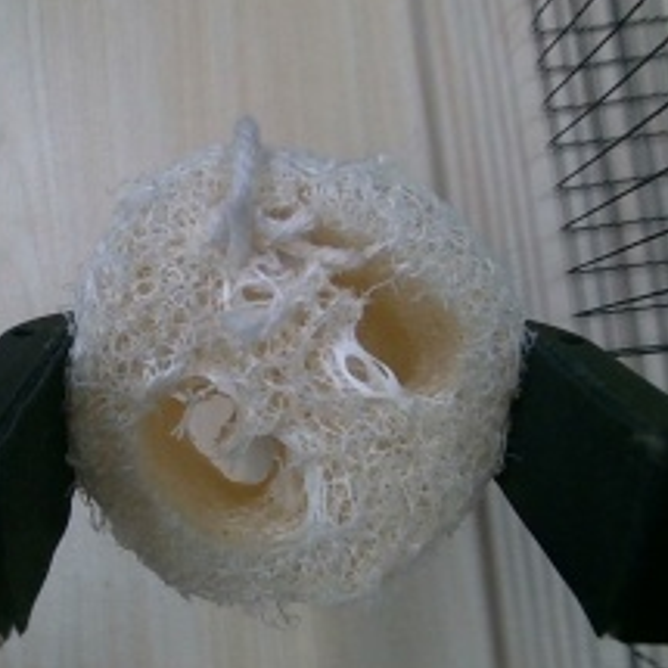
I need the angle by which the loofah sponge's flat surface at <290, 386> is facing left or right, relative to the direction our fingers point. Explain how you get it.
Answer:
Normal (right, down, forward): [0.18, -0.03, -0.98]
Fingers: [-0.16, -0.34, 0.92]
Result: right by 1°
